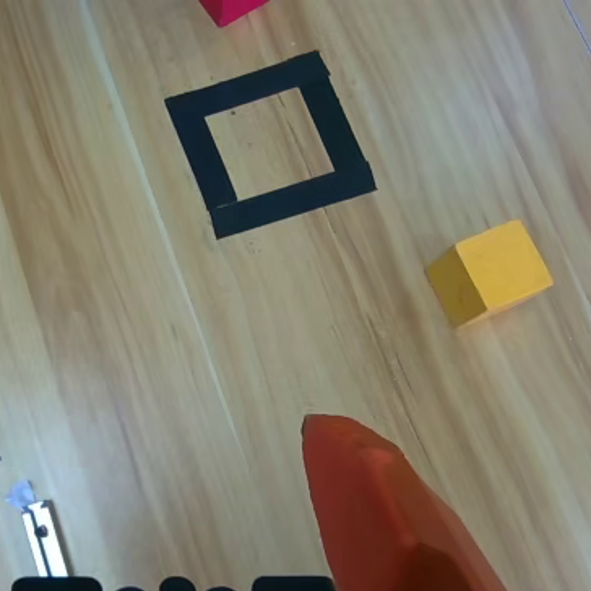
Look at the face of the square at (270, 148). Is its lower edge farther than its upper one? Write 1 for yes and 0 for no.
0

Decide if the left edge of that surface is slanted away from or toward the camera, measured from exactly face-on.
Toward the camera

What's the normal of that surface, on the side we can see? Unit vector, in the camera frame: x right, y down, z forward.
[0.20, -0.32, -0.93]

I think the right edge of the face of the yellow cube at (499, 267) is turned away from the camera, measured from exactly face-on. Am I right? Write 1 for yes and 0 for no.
1

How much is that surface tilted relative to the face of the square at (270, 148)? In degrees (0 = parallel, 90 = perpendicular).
1°

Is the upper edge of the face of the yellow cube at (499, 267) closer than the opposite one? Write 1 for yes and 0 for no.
0

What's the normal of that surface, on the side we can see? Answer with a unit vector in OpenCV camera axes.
[0.19, -0.31, -0.93]

